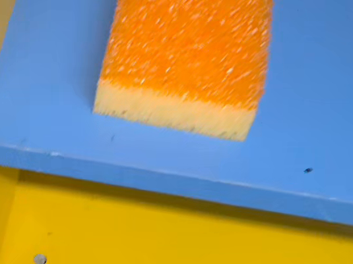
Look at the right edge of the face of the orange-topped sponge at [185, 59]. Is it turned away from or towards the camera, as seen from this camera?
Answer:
Away
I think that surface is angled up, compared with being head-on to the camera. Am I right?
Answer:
Yes
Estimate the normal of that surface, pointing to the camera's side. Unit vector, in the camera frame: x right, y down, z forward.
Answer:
x=0.27, y=-0.68, z=-0.69
